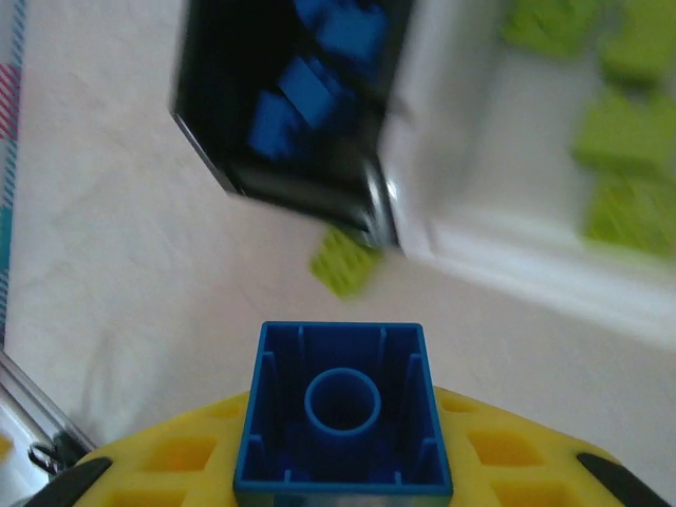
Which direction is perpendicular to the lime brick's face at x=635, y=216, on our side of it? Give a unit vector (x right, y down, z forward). x=-0.49, y=-0.03, z=-0.87
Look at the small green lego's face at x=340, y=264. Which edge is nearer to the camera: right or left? Right
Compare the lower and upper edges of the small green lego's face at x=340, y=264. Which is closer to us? Upper
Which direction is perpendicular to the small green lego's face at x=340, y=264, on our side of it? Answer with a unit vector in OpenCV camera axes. x=-0.44, y=0.10, z=-0.89
